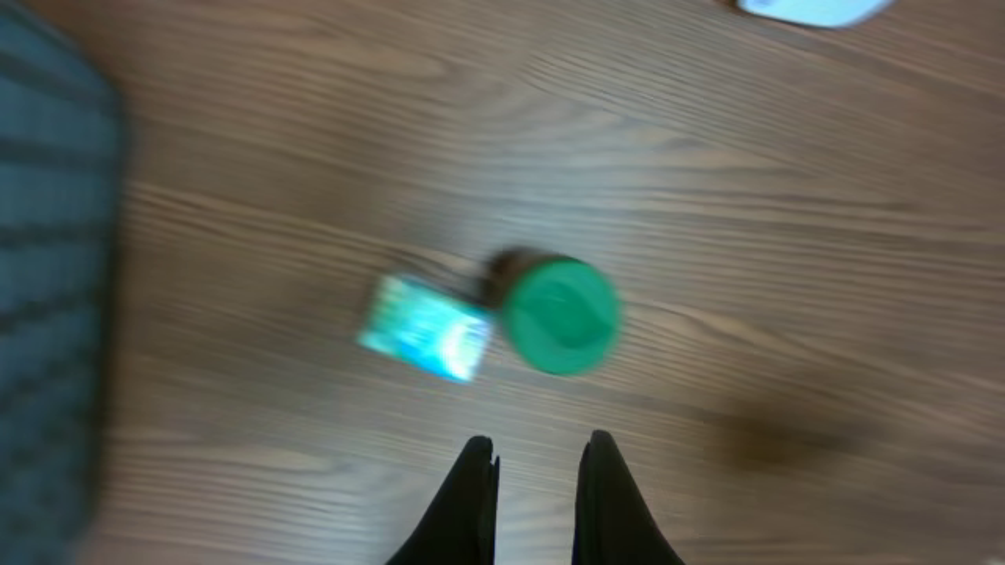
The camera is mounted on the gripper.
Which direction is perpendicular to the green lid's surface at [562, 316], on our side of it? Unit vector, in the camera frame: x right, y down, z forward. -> x=0.07, y=0.08, z=-0.99
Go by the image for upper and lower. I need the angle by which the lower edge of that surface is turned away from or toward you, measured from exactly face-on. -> 9° away
